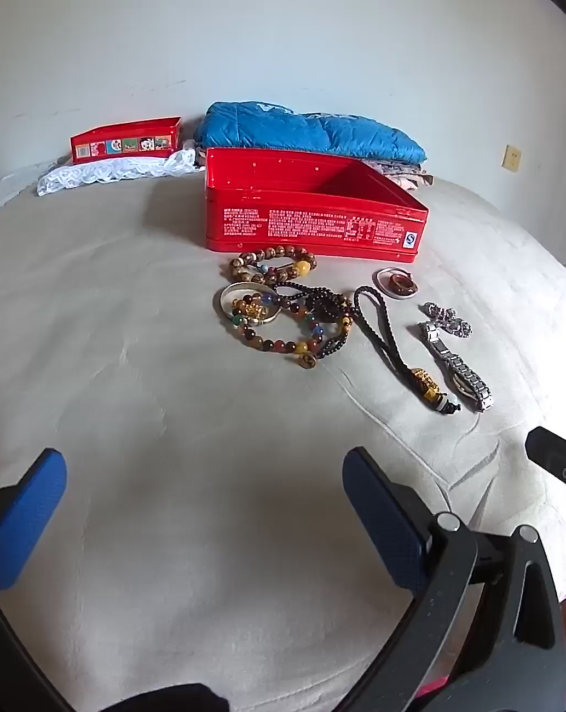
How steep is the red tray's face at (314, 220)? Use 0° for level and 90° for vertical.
89 degrees
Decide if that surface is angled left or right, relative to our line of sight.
Right
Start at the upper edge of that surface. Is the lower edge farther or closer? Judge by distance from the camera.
Farther
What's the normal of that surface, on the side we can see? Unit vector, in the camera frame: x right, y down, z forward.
x=0.16, y=0.70, z=-0.70
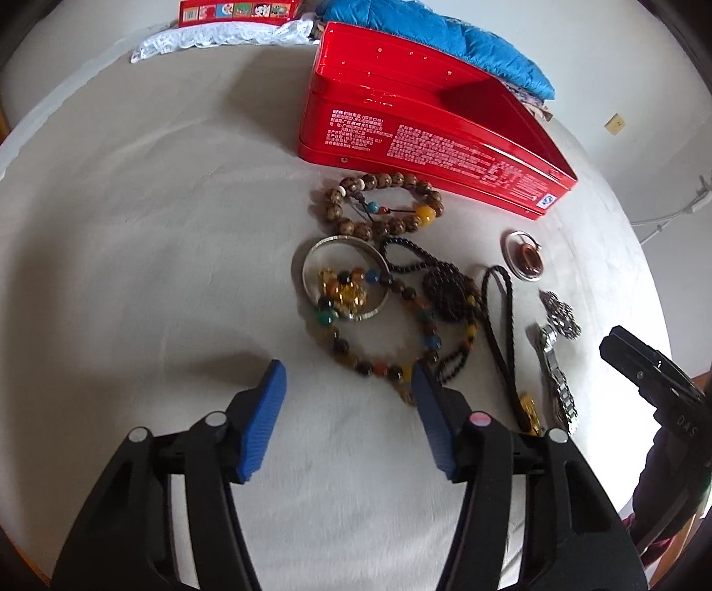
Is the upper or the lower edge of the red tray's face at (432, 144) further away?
Lower
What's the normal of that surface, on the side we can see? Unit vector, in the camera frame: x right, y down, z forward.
x=0.04, y=0.91, z=-0.42
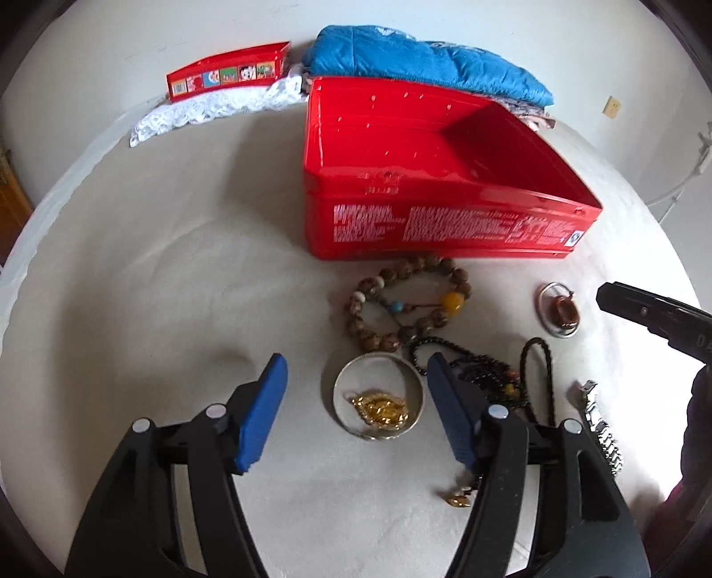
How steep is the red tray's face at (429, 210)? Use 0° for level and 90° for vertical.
88 degrees
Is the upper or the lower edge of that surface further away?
Lower
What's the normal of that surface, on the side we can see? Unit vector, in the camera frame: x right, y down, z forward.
x=0.10, y=0.82, z=-0.56
